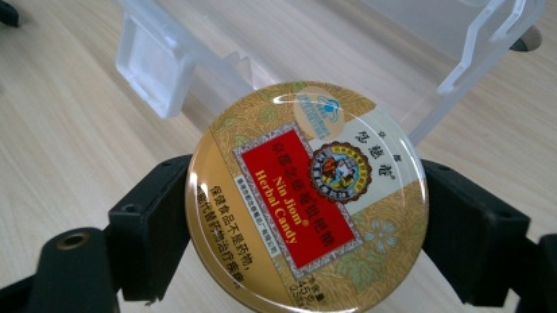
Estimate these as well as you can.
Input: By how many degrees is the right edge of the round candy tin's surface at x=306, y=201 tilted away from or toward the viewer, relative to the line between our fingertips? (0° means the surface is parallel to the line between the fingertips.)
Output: toward by 2°
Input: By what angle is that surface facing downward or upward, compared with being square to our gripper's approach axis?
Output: up by 34°
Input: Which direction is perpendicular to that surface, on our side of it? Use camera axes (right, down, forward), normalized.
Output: (0.00, -0.26, -0.97)
